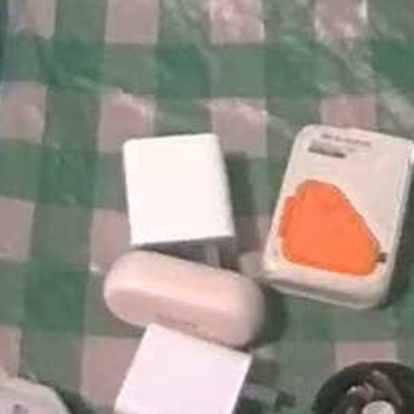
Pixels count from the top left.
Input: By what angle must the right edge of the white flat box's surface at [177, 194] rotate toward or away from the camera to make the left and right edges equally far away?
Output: turn it 3° away from the camera
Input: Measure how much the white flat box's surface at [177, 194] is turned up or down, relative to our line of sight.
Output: 26° up
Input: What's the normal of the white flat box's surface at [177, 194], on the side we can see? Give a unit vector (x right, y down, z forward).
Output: (-0.03, -0.42, -0.91)
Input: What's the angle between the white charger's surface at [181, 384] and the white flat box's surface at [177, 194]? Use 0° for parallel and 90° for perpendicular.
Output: 3°
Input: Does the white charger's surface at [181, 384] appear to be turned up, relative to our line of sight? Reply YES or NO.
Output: YES
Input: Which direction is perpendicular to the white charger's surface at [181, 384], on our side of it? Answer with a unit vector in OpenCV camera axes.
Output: (0.01, -0.46, -0.89)
